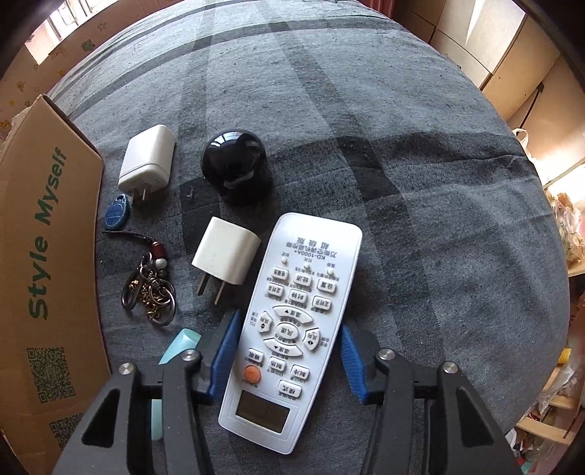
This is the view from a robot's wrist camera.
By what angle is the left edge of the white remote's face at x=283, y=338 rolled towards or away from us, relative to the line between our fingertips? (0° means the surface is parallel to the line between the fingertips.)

Away by 14°.

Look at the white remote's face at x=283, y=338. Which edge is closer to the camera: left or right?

Right.

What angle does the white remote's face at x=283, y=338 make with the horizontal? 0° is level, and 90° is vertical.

10°.

